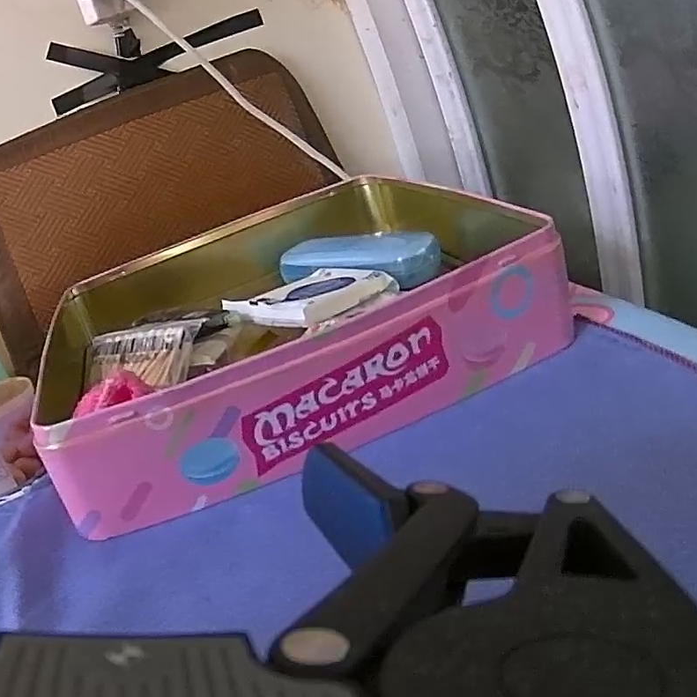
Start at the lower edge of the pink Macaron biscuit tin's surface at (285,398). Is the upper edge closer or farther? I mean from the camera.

Closer.

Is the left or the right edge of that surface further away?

The right edge.

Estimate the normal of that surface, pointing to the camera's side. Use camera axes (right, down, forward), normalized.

(0.33, 0.33, -0.88)

